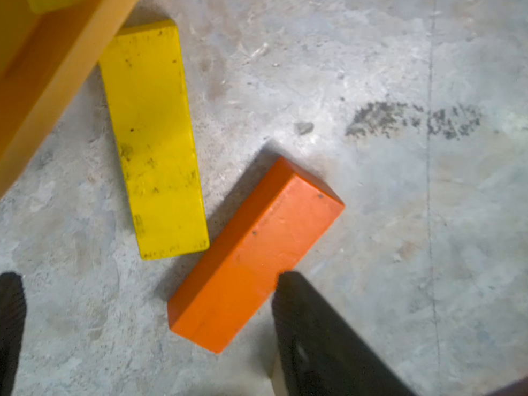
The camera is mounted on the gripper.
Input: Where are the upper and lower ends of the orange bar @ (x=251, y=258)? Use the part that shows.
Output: (x=316, y=177) and (x=181, y=344)
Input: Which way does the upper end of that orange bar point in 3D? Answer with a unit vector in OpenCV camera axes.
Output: x=0.62, y=-0.73, z=-0.28
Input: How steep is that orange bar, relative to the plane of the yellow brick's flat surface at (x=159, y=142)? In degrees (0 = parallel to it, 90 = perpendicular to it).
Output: 0°
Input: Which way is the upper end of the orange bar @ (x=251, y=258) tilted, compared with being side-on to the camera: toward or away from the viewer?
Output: toward
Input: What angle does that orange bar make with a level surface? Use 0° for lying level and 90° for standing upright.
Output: 0°
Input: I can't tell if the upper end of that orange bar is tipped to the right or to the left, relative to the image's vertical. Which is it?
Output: right
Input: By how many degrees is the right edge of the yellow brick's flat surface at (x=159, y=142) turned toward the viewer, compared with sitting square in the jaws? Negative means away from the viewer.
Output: -1
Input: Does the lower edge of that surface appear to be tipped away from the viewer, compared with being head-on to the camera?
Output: yes
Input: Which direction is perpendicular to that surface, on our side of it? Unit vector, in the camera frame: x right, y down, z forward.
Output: x=0.29, y=0.54, z=-0.79
